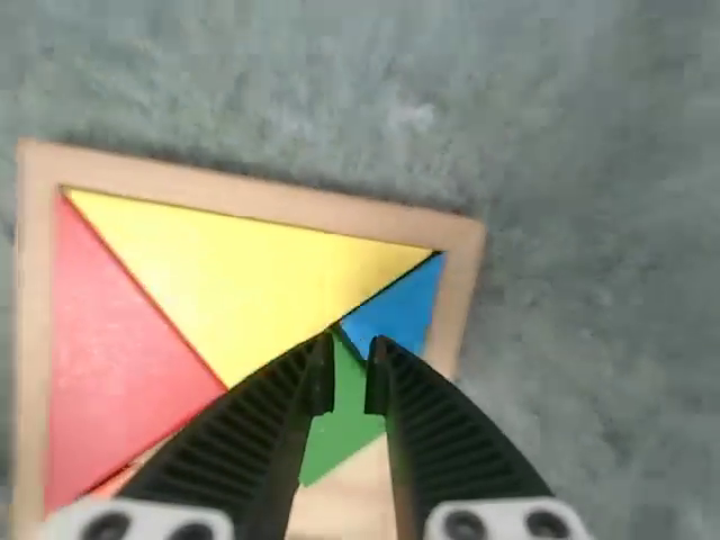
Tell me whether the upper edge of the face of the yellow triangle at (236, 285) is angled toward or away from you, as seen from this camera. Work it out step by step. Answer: Normal (right, down, forward): [0.03, 0.19, -0.98]
Result: Toward me
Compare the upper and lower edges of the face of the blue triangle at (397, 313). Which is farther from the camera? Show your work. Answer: Normal (right, down, forward): [0.10, 0.20, -0.98]
Result: The lower edge
